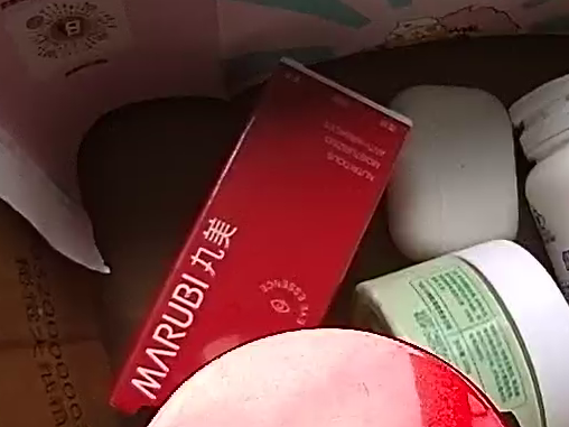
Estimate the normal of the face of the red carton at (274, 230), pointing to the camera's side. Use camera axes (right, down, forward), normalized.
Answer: [0.06, -0.17, -0.98]
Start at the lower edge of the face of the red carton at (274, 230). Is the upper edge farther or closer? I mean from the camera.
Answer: Farther.
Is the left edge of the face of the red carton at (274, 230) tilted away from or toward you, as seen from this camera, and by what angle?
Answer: 3 degrees toward me.
